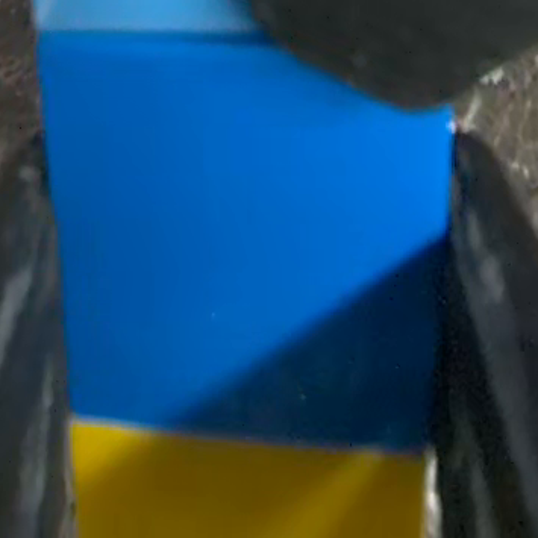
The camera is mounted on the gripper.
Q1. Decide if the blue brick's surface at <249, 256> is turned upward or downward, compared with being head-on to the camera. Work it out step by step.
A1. Normal (right, down, forward): x=-0.06, y=0.72, z=-0.69
Result: down

